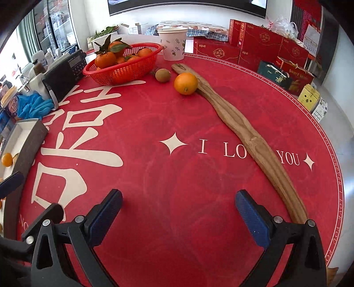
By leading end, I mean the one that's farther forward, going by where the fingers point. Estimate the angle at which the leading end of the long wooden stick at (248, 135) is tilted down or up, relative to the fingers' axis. Up by 42 deg
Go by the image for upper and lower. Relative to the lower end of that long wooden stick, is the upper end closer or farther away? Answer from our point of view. Farther away
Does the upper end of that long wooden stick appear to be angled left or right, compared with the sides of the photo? Left
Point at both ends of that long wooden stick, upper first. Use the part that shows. (174, 61) and (300, 224)
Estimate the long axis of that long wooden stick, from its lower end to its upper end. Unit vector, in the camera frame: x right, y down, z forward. (-0.37, -0.75, 0.55)
